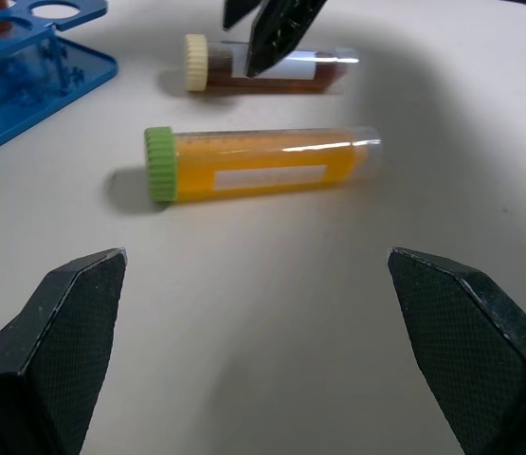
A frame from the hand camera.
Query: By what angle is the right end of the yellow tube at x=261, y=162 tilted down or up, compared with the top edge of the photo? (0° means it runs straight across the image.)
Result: up by 4 degrees
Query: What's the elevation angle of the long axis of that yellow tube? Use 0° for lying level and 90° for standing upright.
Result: 4 degrees
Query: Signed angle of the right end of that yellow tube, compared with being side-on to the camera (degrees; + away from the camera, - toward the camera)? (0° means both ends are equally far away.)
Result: 25
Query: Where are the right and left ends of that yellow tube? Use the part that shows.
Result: x=381, y=154 and x=148, y=170
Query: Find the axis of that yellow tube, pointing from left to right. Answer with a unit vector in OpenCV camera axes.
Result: [0.92, -0.11, 0.37]
